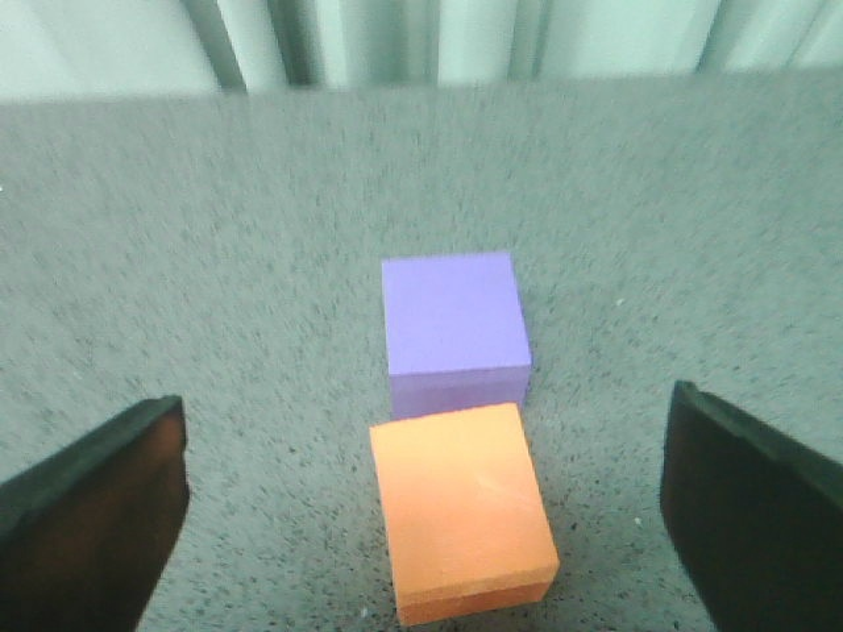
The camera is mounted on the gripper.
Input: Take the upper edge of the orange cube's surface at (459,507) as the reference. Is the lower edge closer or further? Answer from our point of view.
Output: closer
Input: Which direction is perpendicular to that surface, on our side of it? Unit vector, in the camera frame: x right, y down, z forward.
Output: (-0.02, -0.56, -0.83)
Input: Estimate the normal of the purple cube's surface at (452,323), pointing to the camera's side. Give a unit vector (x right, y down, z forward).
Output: (-0.02, -0.54, -0.84)
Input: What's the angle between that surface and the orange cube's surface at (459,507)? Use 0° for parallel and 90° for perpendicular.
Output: 1°
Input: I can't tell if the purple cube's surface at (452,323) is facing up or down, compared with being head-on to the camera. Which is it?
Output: up
